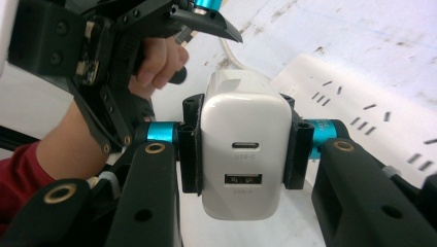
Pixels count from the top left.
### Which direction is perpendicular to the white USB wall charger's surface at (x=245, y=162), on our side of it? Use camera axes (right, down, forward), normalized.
(-0.03, 0.33, -0.94)

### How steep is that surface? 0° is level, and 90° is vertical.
63 degrees

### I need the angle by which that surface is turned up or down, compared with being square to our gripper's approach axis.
2 degrees down

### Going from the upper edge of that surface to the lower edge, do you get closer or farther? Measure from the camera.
farther

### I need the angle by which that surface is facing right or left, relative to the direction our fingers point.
2 degrees left

